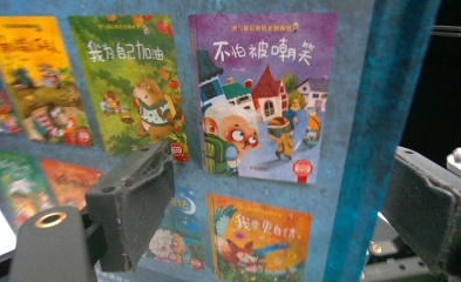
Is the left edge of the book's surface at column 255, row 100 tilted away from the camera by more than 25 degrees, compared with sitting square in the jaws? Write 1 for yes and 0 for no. 0
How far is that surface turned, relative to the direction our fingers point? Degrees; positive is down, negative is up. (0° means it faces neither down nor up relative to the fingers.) 6
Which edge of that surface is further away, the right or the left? the left edge
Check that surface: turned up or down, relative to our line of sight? down
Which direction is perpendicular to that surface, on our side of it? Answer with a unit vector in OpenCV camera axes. x=-0.31, y=0.39, z=-0.87
